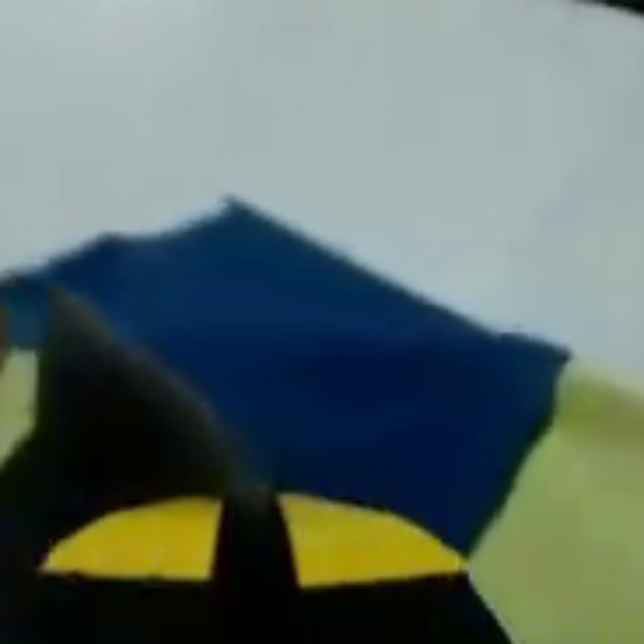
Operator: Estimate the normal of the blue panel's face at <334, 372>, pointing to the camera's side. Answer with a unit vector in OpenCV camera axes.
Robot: (-0.02, -0.72, -0.70)
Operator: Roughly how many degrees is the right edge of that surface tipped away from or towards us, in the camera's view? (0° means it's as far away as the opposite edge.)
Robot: Towards by 1 degree
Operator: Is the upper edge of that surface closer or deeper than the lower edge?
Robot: Deeper
